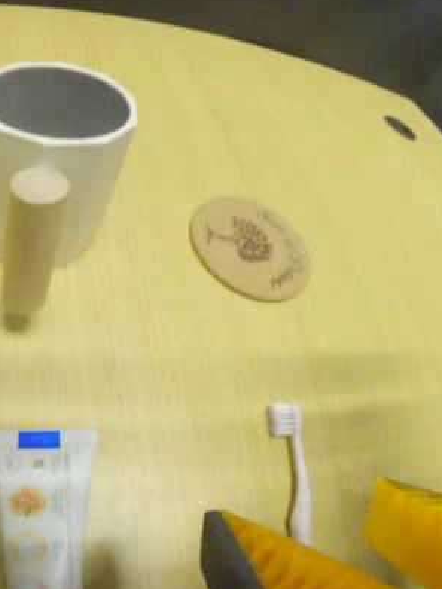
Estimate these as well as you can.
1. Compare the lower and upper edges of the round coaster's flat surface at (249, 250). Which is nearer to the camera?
Lower.
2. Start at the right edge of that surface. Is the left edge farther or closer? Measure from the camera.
Closer.
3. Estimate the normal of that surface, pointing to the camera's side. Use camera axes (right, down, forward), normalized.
[0.44, -0.52, -0.73]
